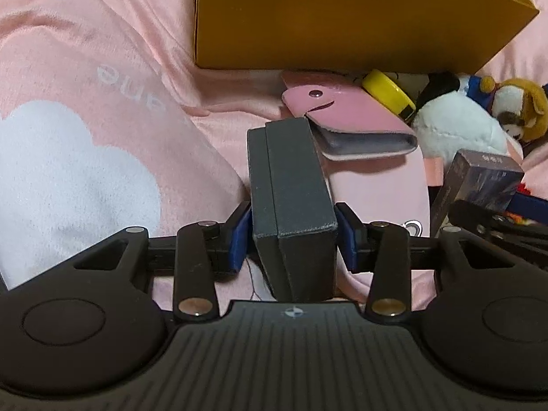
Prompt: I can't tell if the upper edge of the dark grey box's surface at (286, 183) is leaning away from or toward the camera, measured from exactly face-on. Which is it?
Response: Away from the camera.

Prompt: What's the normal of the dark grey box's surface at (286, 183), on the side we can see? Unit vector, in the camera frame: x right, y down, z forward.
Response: x=-0.14, y=-0.65, z=-0.75

